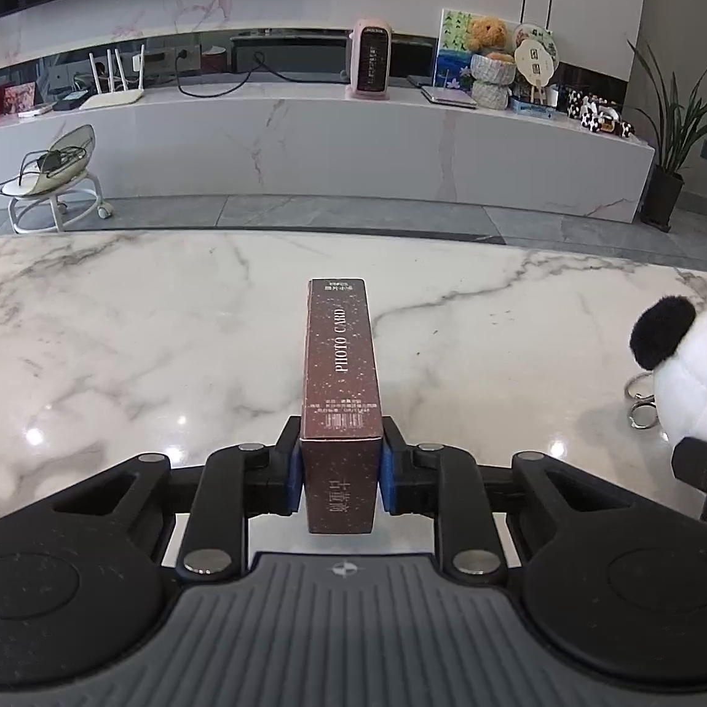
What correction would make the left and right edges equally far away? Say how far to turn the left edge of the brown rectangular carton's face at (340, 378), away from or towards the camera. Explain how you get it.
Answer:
Normal (right, down, forward): (0.00, -0.77, -0.64)
Result: turn it 2 degrees towards the camera
